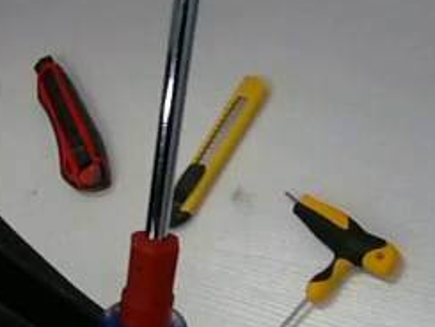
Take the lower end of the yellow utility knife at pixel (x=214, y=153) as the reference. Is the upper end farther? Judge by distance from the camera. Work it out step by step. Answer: Ends: upper (x=261, y=78); lower (x=170, y=224)
Axis, lower to upper (right, down, forward): x=0.50, y=-0.82, z=0.28
Result: yes
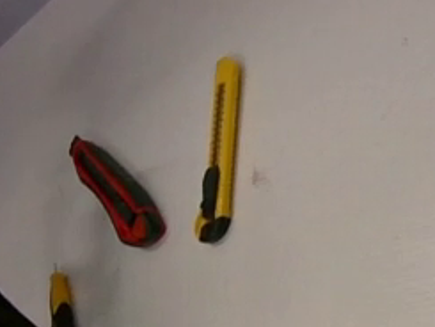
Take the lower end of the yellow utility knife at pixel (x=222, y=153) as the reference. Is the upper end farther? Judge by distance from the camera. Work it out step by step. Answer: Ends: upper (x=230, y=57); lower (x=214, y=243)
Axis, lower to upper (right, down, forward): x=0.12, y=-0.97, z=0.21
Result: yes
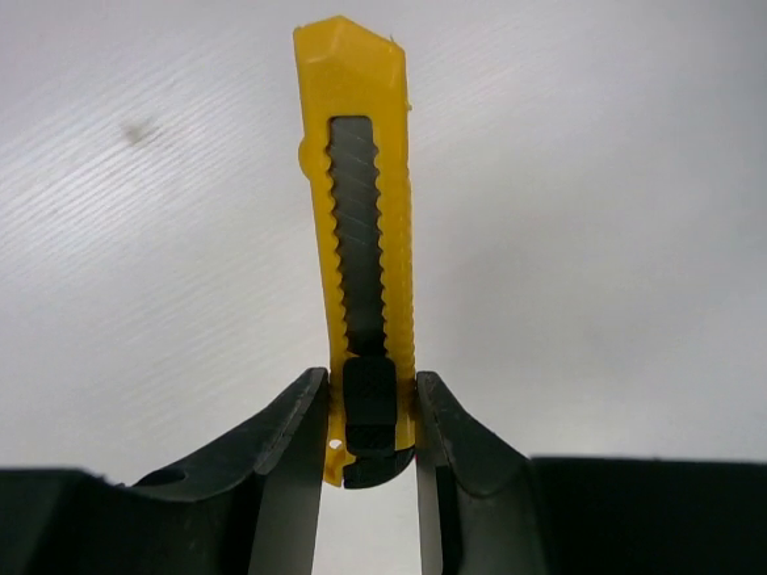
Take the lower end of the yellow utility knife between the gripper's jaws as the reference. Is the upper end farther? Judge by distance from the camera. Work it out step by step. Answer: Ends: upper (x=349, y=17); lower (x=382, y=485)
Axis, lower to upper (right, down, forward): x=-0.05, y=-0.90, z=-0.44
Result: no
